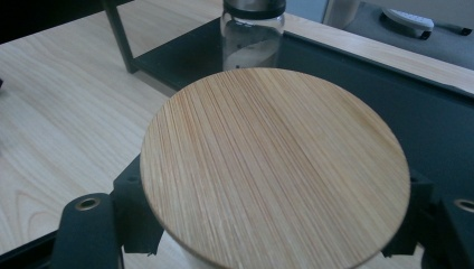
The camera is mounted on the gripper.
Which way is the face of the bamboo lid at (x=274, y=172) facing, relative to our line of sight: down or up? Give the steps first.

Normal (right, down, forward): (0.00, -0.65, -0.76)
Result: up

